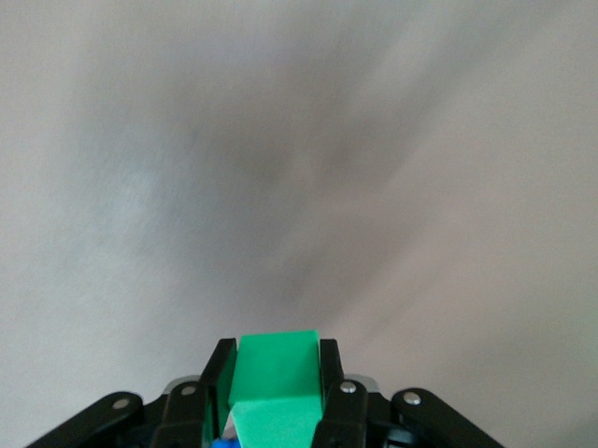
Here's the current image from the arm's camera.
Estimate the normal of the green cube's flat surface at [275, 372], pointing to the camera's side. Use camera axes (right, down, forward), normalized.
x=-0.08, y=-0.88, z=-0.46
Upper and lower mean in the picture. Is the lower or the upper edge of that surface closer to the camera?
lower
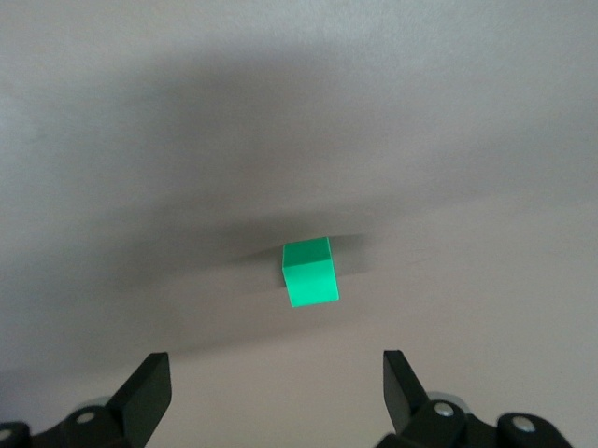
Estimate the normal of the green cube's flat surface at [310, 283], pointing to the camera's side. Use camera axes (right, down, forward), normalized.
x=-0.06, y=0.38, z=-0.92
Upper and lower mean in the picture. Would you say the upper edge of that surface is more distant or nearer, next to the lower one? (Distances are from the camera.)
nearer
